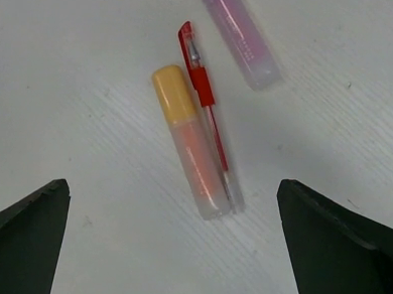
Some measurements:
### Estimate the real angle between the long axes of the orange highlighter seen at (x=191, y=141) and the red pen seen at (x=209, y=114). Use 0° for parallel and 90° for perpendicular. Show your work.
Ends: upper (x=164, y=67); lower (x=218, y=216)
Axis, lower to upper (right, down, forward): (-0.34, -0.94, -0.02)
Other ends: upper (x=182, y=23); lower (x=236, y=206)
Other axis, lower to upper: (-0.28, -0.96, -0.01)
Result: 3°

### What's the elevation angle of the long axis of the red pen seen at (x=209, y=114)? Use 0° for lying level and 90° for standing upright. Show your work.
Ends: lower (x=236, y=206); upper (x=182, y=23)
Axis, upper to lower (right, down, forward): (0.28, 0.96, 0.01)
Up: (-0.25, 0.05, -0.97)
Result: 2°

